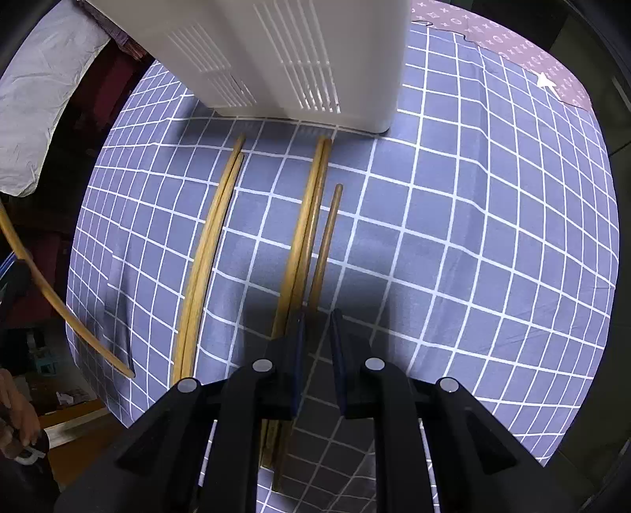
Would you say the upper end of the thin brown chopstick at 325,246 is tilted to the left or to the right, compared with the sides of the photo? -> Right
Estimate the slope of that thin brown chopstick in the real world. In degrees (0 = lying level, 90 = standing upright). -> 1 degree
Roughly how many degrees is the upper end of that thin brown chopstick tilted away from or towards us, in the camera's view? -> Away by 5 degrees
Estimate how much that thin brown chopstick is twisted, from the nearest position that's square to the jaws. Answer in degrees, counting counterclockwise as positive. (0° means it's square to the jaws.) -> -13
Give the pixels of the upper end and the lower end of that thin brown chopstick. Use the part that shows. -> 339,183 and 311,309
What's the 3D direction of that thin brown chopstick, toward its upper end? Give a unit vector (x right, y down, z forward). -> (0.22, -0.97, 0.03)
